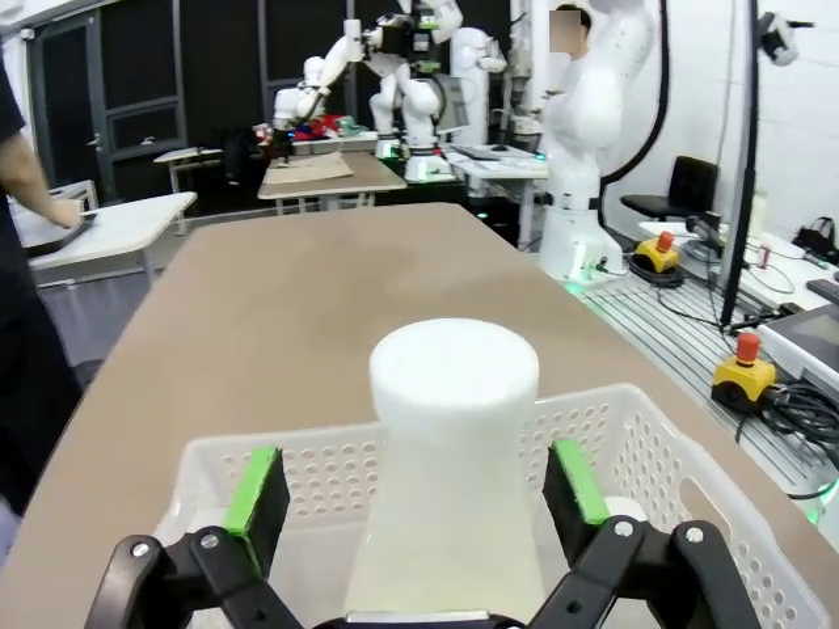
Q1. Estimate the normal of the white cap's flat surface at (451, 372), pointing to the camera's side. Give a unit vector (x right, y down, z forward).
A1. (-0.01, -0.88, -0.47)

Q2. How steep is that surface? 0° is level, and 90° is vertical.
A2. 2 deg

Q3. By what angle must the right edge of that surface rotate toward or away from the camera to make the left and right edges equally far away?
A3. turn it toward the camera by 3 deg

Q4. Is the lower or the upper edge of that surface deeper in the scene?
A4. upper

